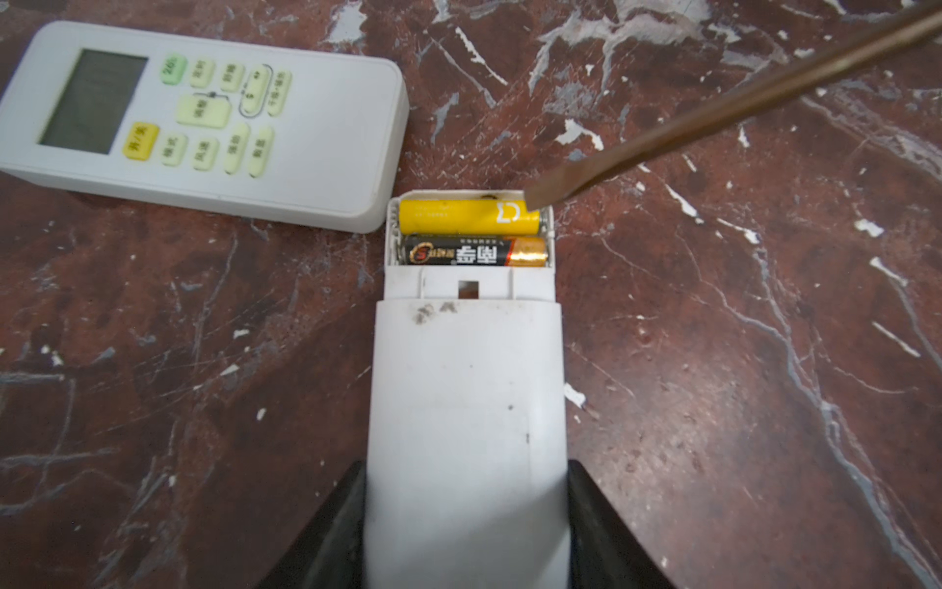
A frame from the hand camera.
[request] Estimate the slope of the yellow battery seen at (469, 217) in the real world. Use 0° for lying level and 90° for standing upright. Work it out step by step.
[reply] Ends: right (540, 217); left (399, 218)
Axis, left to right (right, down, forward): (1.00, 0.00, -0.05)
Up: (-0.01, -0.22, -0.98)
Result: 2 degrees
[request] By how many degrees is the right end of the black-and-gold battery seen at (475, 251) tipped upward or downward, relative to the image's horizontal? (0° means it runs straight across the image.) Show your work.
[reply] Ends: right (548, 252); left (402, 250)
Result: 1 degree down
